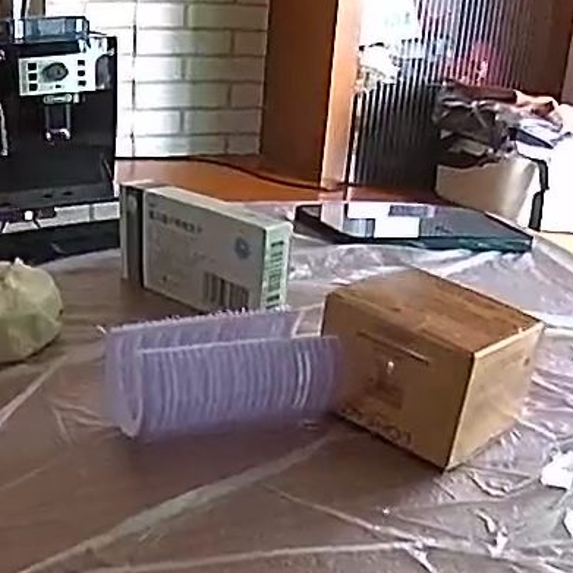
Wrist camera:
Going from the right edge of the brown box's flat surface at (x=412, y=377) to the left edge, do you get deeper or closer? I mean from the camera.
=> deeper
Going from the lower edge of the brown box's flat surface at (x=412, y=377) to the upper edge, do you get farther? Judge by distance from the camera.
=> no
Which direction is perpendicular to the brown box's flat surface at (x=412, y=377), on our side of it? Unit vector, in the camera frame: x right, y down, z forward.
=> (-0.59, 0.24, -0.77)
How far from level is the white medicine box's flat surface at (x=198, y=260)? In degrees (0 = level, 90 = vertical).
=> 90°
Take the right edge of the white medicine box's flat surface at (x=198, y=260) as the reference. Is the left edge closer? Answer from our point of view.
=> no
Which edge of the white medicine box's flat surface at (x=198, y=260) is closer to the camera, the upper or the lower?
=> upper
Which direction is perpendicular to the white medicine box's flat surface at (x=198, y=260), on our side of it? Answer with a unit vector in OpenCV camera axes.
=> (-0.69, 0.18, -0.70)
